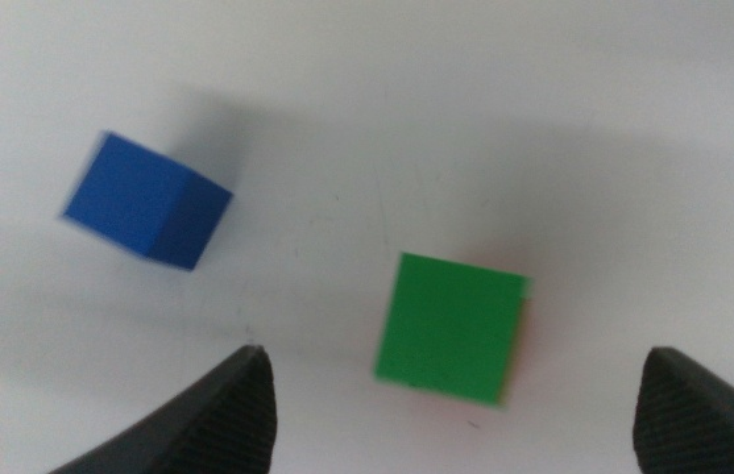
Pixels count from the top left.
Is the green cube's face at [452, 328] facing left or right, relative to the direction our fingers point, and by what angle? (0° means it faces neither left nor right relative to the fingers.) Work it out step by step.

Normal (right, down, forward): [-0.16, -0.22, -0.96]
Fingers: [0.09, -0.35, 0.93]
Result: Left by 5 degrees.

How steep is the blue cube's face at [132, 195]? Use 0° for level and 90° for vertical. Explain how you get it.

Normal (right, down, forward): [-0.09, -0.13, -0.99]
Up: [-0.18, -0.15, -0.97]
Result: 5 degrees.

